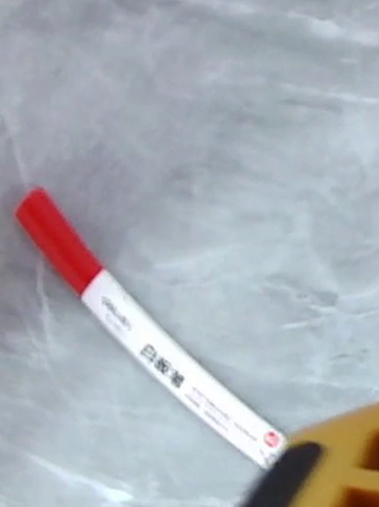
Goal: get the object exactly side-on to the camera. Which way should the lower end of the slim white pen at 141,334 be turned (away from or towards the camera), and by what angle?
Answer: Turn it 3 degrees towards the camera
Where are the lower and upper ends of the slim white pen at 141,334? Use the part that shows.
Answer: 275,459 and 30,190
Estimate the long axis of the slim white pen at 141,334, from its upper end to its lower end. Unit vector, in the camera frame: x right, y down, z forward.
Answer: [0.68, 0.73, 0.02]
